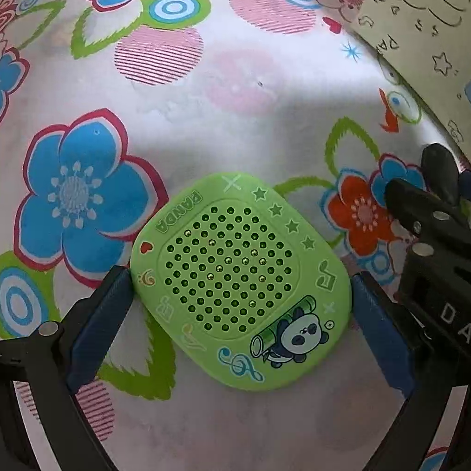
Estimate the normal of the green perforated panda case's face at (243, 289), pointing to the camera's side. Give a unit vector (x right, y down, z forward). [-0.02, -0.15, -0.99]
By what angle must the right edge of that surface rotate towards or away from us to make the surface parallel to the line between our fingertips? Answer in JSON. {"turn": "away", "degrees": 1}
